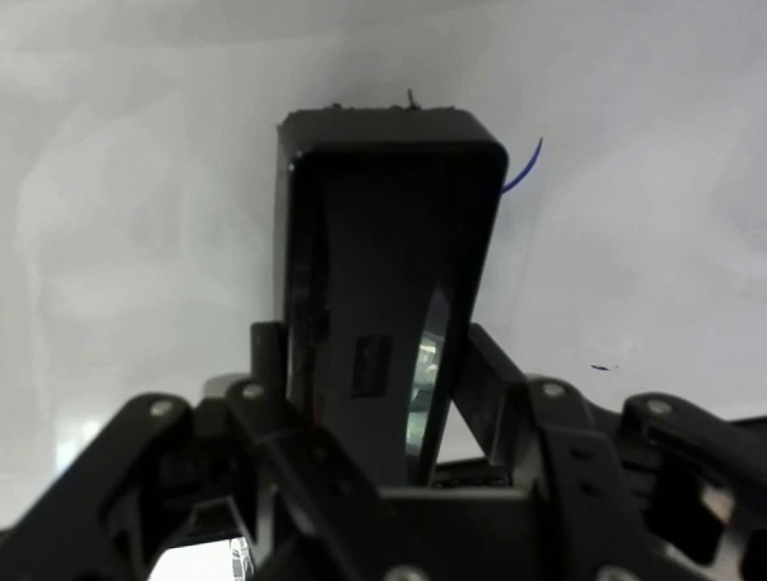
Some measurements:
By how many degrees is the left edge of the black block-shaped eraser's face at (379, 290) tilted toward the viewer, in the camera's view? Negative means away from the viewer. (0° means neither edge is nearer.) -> 15
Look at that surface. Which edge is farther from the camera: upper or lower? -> The lower edge
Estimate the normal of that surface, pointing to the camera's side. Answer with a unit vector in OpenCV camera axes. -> [0.24, 0.47, -0.85]
